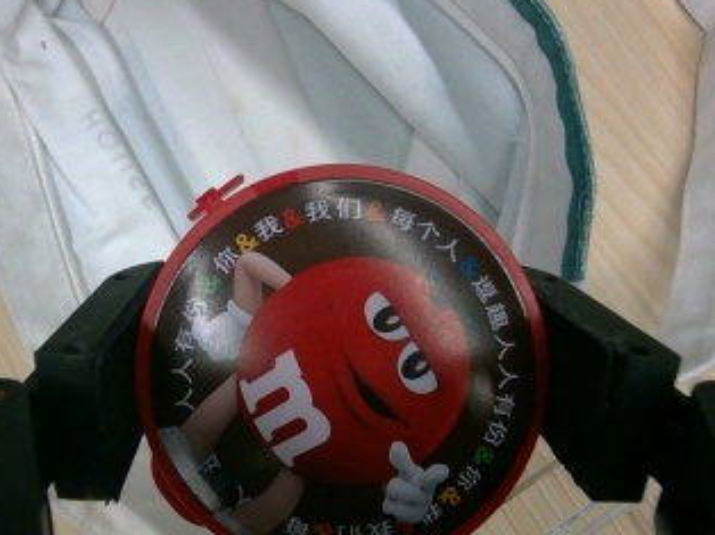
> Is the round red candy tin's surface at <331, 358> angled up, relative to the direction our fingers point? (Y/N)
Y
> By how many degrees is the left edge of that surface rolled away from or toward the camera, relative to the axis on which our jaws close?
1° away
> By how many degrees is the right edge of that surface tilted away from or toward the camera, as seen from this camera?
4° away
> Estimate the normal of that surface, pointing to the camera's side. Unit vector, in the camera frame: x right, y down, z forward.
x=0.13, y=0.01, z=-0.99
